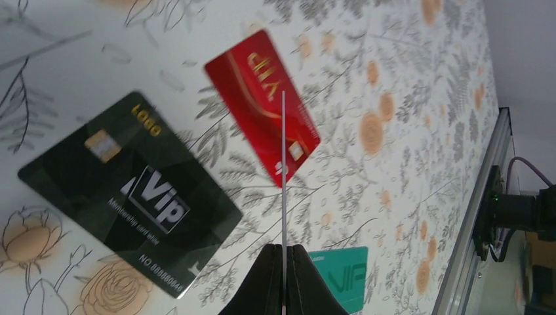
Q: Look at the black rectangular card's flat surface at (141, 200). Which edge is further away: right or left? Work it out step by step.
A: Normal (right, down, forward): [0.67, 0.00, -0.74]
Result: right
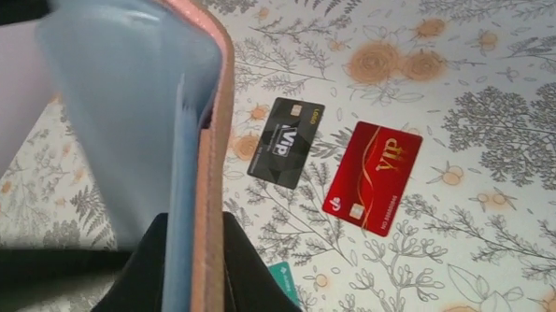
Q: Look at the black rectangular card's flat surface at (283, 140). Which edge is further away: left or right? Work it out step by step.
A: Normal (right, down, forward): [-0.39, -0.33, -0.86]
Result: left
